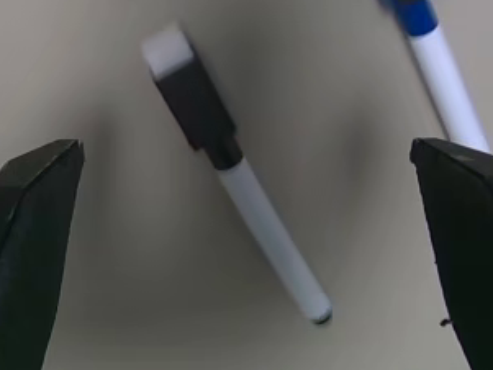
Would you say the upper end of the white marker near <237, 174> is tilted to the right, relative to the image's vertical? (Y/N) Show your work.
Ends: upper <156, 33>; lower <322, 323>
Result: N
